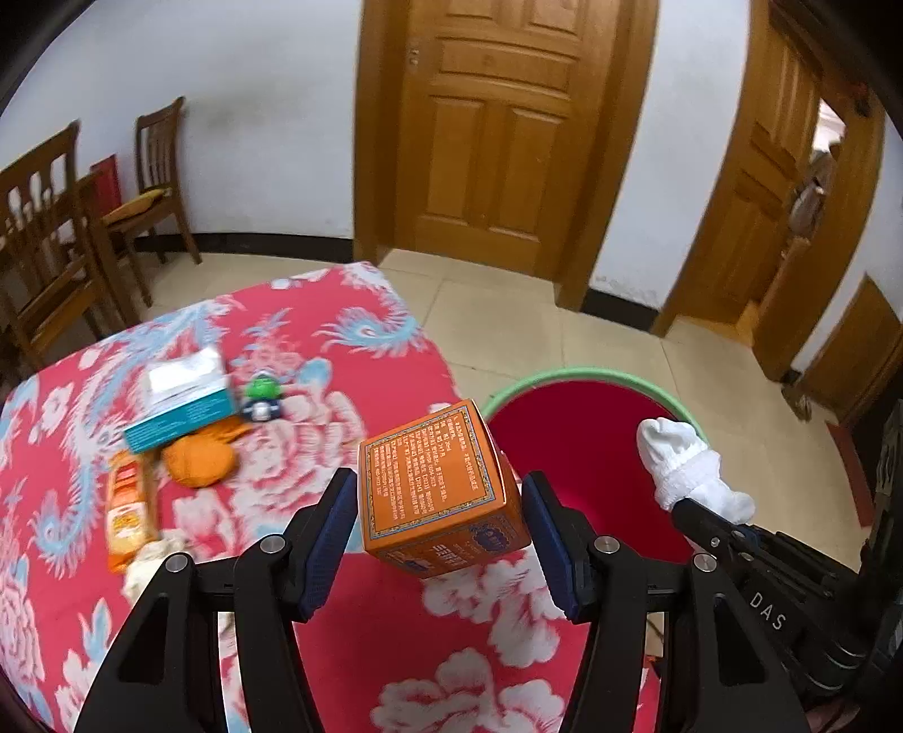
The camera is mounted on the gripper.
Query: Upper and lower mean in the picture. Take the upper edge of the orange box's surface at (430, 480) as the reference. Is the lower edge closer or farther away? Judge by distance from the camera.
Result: Closer
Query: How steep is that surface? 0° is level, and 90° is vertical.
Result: 29°
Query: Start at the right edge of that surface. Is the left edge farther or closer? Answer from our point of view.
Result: Farther
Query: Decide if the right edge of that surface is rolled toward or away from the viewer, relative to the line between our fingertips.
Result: Toward the viewer
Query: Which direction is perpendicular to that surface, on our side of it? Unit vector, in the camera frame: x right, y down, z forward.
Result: [-0.37, -0.66, -0.65]
